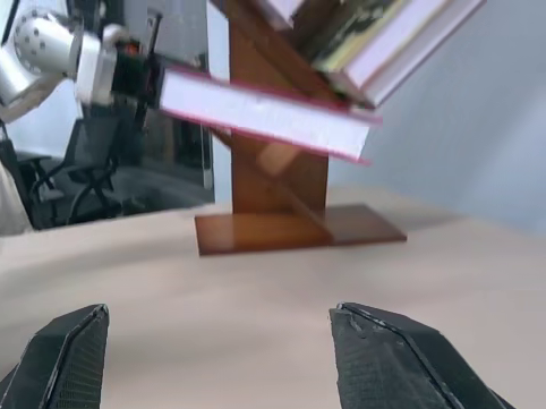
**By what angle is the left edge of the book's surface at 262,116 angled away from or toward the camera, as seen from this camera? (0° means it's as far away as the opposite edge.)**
away by 6°

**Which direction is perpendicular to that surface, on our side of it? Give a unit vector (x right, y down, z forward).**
[-0.07, 0.11, -0.99]

